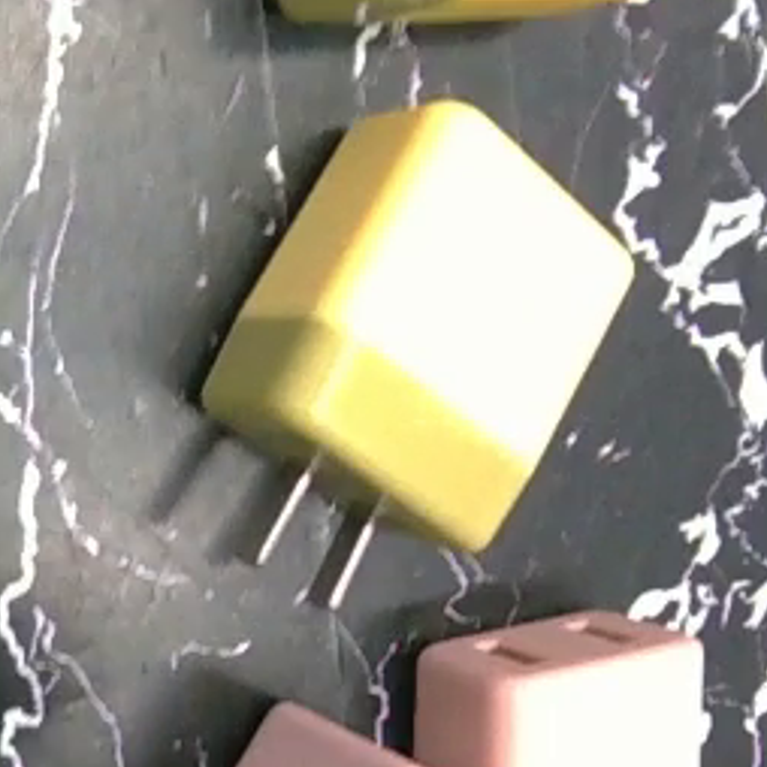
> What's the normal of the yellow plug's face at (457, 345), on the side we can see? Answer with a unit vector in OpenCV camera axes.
[0.60, 0.03, -0.80]
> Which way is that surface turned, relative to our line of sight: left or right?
right
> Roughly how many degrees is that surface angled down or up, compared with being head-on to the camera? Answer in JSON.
{"direction": "down", "degrees": 1}
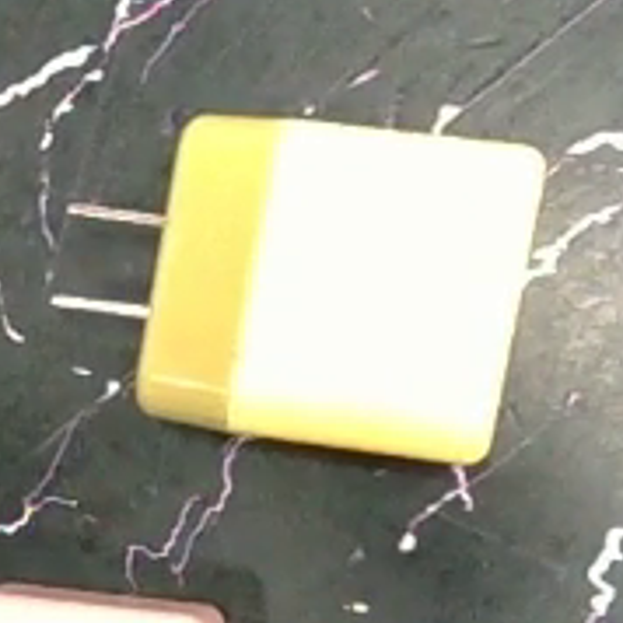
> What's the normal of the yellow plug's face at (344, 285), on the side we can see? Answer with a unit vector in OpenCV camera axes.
[-0.06, -0.10, -0.99]
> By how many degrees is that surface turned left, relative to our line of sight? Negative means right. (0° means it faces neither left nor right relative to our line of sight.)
2
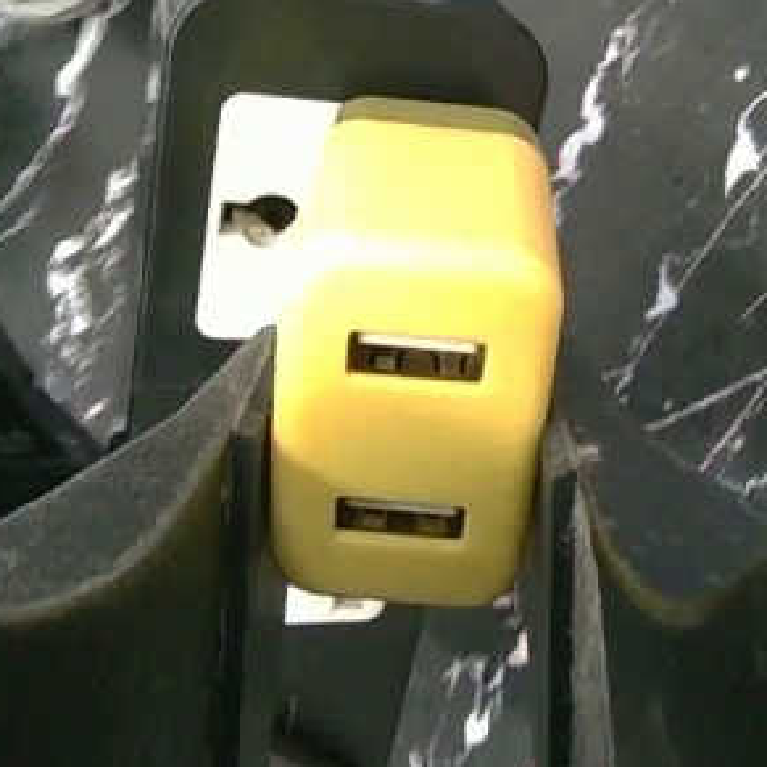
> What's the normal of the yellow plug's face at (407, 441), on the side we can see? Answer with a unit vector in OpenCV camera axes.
[-0.04, 0.43, -0.90]
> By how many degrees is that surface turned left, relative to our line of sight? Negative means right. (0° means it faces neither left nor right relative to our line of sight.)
2
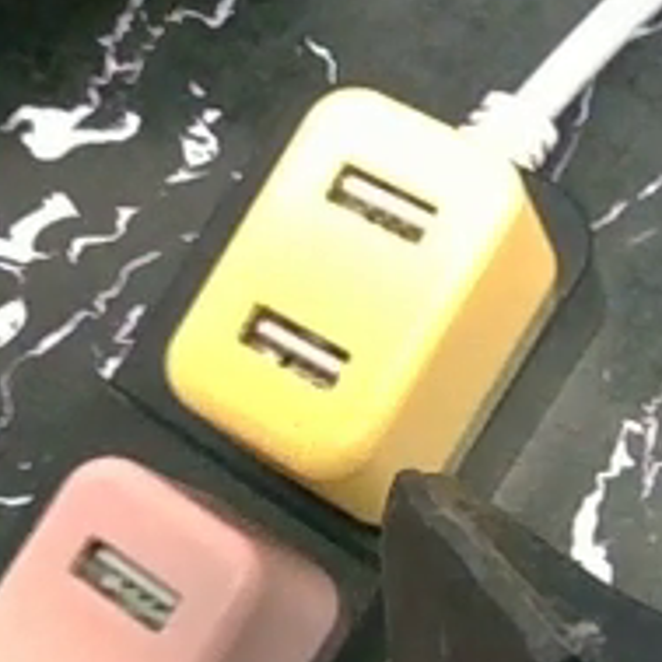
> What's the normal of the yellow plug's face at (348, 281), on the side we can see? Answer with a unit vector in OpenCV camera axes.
[-0.19, -0.22, -0.96]
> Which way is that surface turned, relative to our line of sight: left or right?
left
